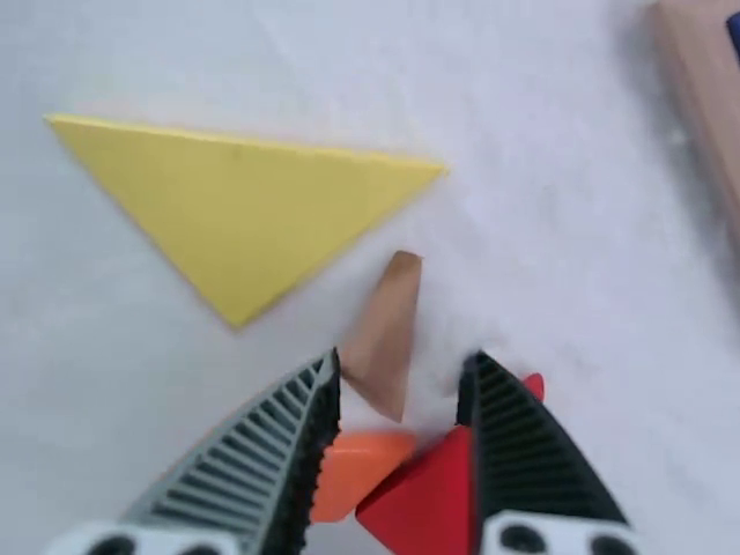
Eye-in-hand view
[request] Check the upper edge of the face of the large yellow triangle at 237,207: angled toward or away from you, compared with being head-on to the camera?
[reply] toward me
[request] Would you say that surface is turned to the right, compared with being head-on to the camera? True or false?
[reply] false
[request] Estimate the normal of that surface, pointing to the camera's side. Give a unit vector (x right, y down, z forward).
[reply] x=-0.17, y=0.29, z=-0.94
